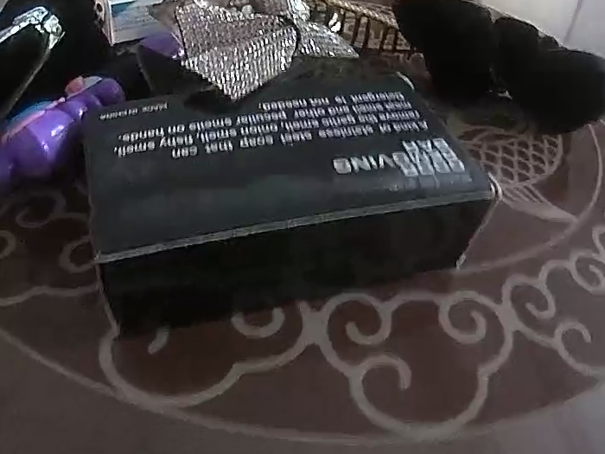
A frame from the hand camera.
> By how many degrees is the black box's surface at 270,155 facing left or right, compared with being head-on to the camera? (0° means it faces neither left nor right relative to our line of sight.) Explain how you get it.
Normal (right, down, forward): x=0.10, y=-0.66, z=-0.75
Result: 4 degrees right
